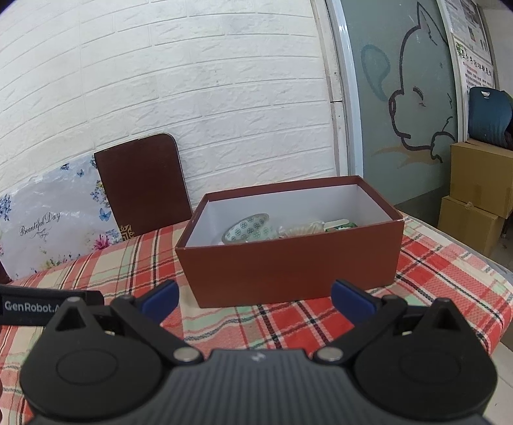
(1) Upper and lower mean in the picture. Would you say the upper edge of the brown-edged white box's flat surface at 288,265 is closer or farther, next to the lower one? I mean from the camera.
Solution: Closer
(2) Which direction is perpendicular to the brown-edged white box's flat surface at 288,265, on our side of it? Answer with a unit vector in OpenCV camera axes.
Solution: (-0.02, 0.47, -0.88)
